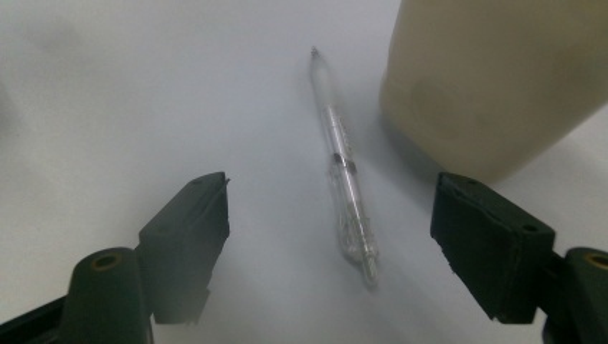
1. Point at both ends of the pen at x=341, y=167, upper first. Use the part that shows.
x=315, y=47 and x=366, y=288
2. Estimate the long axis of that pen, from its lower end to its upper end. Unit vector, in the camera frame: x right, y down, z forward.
[-0.13, -0.88, 0.46]
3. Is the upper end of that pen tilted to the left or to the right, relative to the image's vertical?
left
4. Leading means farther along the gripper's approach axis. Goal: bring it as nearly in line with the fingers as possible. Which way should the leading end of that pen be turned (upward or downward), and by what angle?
turn it 44 degrees down
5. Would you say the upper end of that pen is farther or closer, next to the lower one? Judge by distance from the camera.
farther
